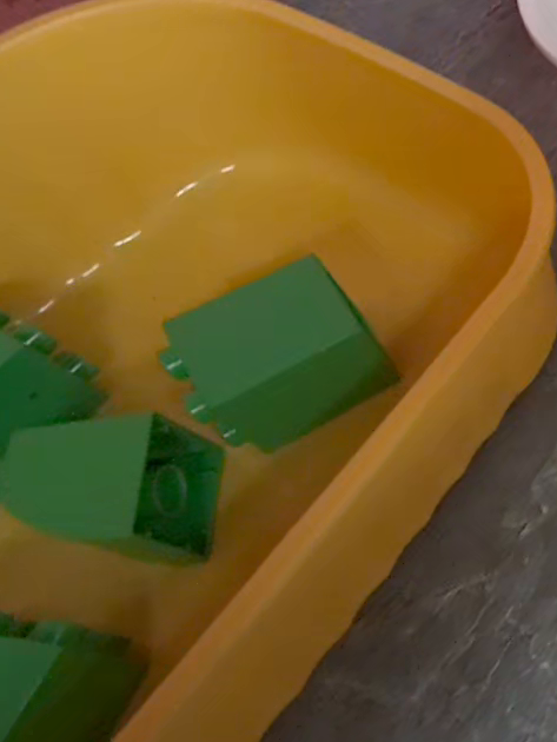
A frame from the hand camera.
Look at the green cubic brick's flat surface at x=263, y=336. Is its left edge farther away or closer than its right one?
farther away

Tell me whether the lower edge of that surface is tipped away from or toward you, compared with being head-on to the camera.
toward

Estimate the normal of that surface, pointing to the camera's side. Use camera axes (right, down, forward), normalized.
x=-0.40, y=-0.44, z=-0.80

